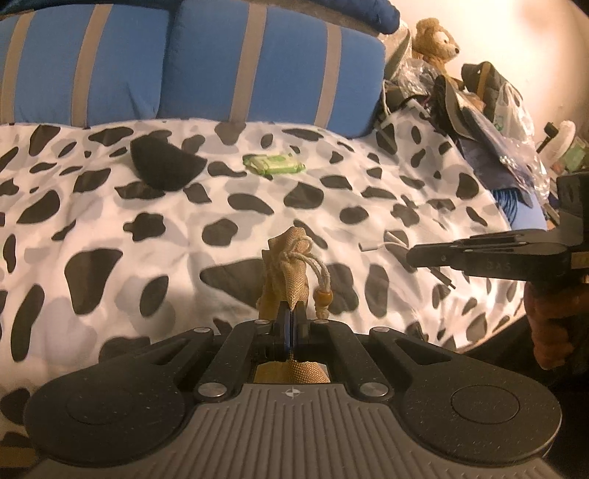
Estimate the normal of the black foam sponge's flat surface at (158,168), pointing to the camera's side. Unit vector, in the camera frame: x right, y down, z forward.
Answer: (-0.14, 0.58, -0.80)
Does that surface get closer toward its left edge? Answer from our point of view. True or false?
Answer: false
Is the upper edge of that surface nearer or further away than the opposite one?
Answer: nearer
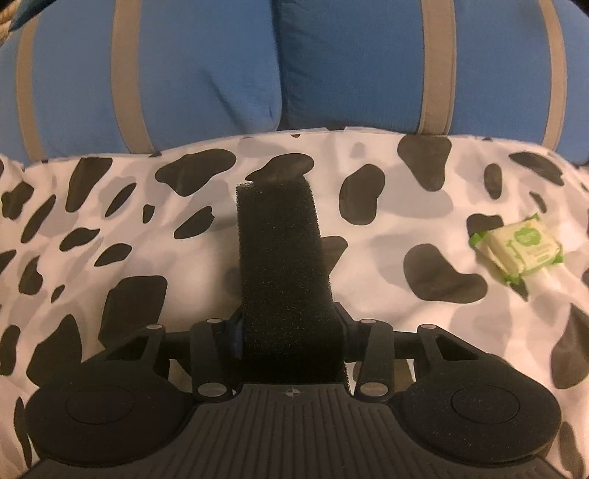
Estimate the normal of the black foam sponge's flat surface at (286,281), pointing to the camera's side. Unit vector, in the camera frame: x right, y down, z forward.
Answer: (0.03, -0.49, -0.87)
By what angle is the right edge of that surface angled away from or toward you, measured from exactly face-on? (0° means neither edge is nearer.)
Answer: 0 deg
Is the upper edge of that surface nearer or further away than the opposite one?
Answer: further away
